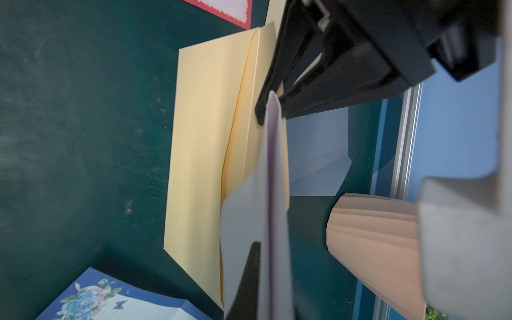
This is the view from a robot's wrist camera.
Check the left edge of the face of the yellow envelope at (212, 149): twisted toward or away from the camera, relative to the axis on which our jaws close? Away
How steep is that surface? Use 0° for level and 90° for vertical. 77°
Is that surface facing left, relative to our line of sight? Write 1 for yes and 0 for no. 1
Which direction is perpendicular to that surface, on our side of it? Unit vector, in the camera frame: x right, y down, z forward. x=-0.66, y=0.00, z=-0.75
